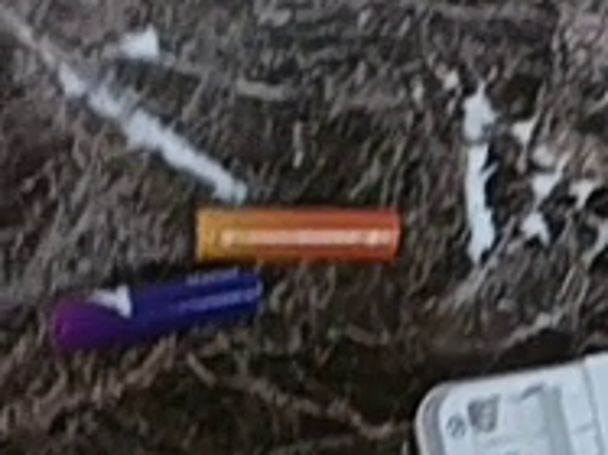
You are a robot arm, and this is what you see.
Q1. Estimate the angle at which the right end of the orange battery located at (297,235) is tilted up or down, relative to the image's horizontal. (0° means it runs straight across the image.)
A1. 0°.

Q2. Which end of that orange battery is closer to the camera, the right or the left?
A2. Left.

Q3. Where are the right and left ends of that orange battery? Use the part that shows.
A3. (399,235) and (195,236)

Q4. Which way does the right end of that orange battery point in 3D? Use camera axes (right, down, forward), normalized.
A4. x=0.98, y=0.03, z=0.19

